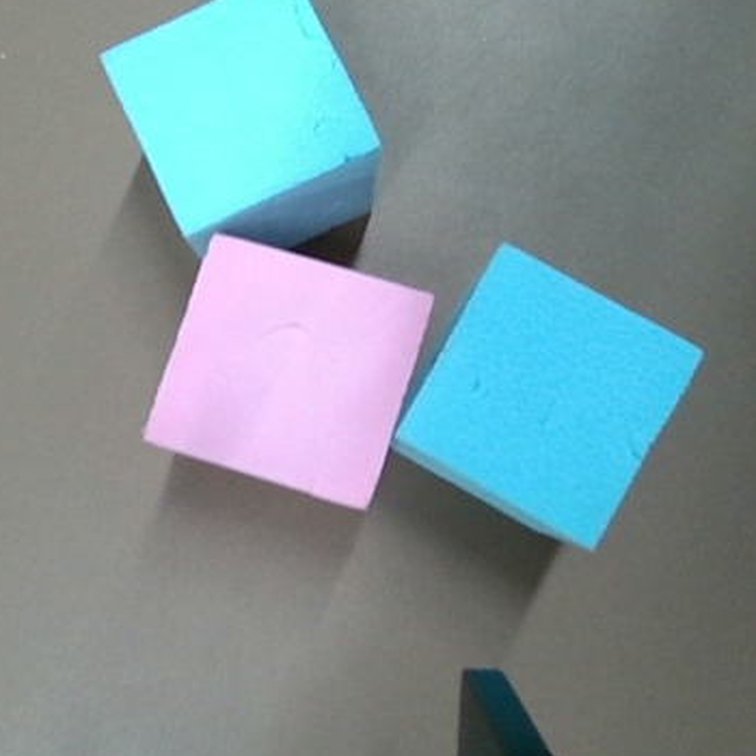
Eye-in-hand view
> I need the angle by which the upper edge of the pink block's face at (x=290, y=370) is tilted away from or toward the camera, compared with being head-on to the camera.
Away from the camera by 6°.
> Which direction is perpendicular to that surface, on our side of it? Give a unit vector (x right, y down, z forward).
x=0.06, y=-0.10, z=-0.99
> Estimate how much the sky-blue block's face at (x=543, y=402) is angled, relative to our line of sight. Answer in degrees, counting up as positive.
4
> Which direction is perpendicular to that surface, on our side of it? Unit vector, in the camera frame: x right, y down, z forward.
x=0.06, y=-0.10, z=-0.99
